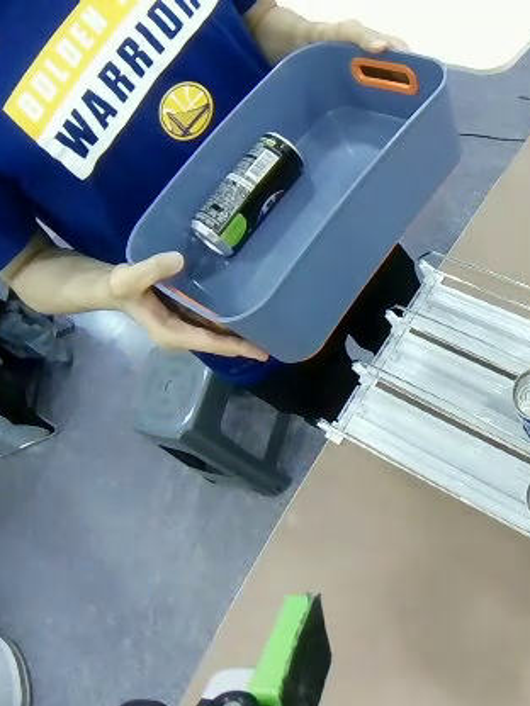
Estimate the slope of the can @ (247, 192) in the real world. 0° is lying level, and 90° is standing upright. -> 2°
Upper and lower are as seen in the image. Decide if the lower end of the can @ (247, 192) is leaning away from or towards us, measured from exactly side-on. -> towards
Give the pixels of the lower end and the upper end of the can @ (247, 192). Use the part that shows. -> (204, 244) and (291, 143)
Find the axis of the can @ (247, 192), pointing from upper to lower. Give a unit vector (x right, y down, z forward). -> [-0.58, 0.81, -0.08]
